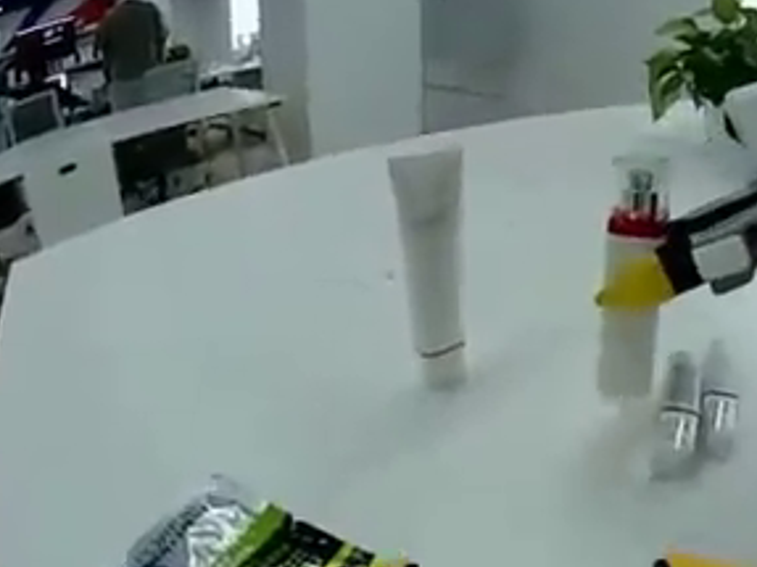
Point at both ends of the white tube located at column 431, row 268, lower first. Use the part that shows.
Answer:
column 443, row 387 and column 423, row 148
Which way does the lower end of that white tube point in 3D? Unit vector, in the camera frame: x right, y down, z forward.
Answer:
(0.12, 0.90, 0.41)
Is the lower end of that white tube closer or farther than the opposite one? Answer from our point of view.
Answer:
Farther
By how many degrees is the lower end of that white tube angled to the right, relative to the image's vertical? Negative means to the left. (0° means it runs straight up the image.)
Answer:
5
